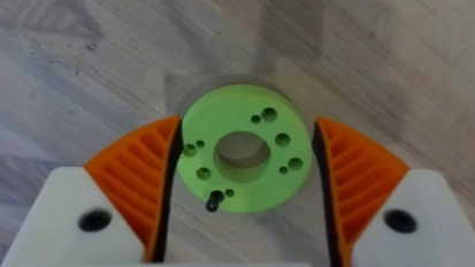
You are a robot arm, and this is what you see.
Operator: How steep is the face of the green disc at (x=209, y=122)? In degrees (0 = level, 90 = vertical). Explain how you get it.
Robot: Normal (right, down, forward): x=-0.06, y=0.43, z=-0.90
Up: x=-0.06, y=0.44, z=-0.90
Result: 1 deg
